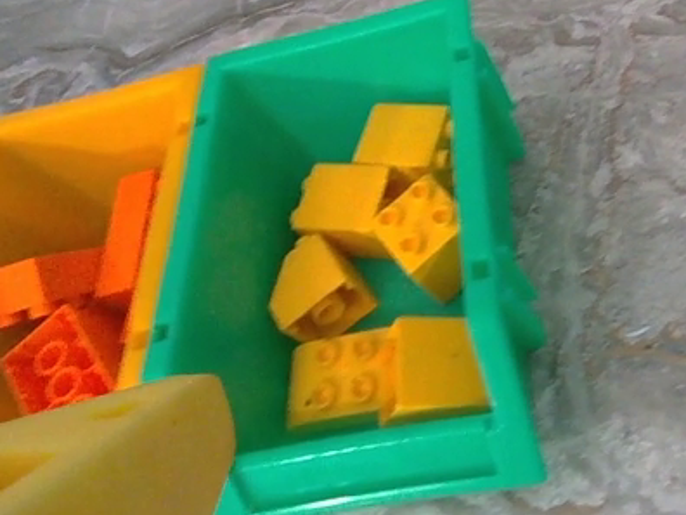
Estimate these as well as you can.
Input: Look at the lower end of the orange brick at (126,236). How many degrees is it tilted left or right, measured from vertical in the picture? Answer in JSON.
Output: {"direction": "left", "degrees": 12}
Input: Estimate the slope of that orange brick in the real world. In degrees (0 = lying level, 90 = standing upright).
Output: 2 degrees
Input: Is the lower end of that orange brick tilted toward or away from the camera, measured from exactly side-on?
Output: toward
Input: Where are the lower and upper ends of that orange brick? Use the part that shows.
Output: (112,307) and (141,168)
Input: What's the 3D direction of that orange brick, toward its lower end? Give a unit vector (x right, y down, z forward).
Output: x=0.02, y=0.88, z=-0.47
